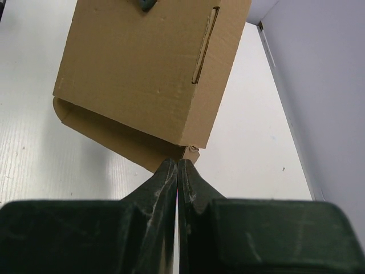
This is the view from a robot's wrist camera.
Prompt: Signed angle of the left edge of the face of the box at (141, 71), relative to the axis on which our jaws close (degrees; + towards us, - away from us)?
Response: -37

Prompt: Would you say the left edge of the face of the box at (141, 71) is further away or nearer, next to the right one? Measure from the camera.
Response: further away

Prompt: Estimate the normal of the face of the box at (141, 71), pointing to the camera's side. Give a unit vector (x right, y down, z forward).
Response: x=-0.59, y=-0.07, z=-0.80

